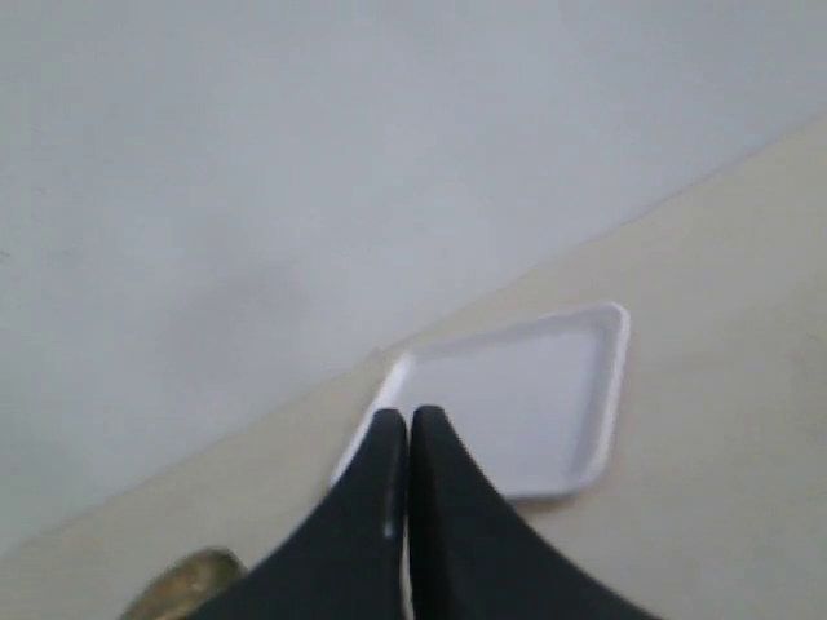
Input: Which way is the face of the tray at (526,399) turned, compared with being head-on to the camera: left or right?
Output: Left.
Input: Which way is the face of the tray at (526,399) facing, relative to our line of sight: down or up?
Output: Up.
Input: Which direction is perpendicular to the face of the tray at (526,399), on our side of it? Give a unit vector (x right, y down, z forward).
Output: x=-0.52, y=-0.76, z=-0.39
